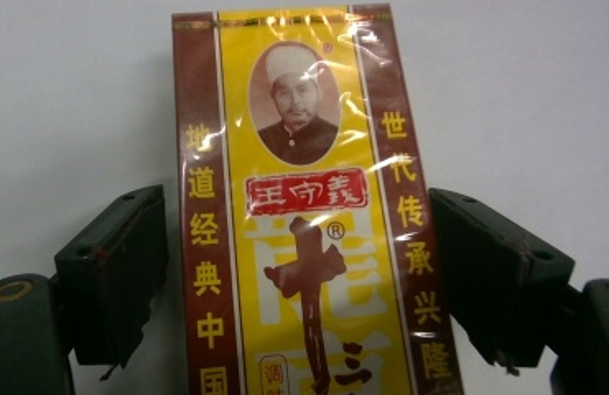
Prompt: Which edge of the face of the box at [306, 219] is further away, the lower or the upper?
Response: the upper edge

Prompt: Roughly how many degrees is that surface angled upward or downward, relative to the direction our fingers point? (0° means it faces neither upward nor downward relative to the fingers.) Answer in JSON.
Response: {"direction": "up", "degrees": 29}

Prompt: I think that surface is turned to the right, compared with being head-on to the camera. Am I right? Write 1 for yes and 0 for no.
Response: 1

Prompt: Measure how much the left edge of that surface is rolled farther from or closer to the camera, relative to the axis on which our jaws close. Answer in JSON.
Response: {"direction": "closer", "degrees": 2}

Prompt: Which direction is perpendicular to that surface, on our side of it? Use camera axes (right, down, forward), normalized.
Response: x=0.15, y=-0.21, z=-0.97

